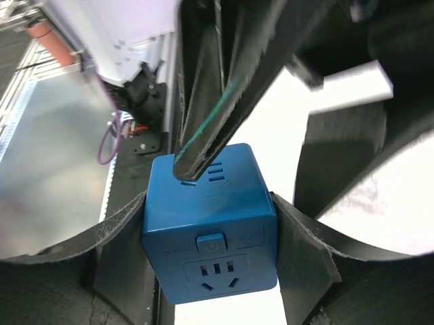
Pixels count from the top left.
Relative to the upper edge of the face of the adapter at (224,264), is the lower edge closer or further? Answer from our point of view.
Further.
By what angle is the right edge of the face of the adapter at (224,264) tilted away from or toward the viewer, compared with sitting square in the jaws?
Away from the viewer by 4°.
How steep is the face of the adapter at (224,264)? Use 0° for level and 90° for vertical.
62°.
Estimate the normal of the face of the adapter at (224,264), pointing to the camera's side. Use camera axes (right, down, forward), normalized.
(0.08, 0.48, -0.87)
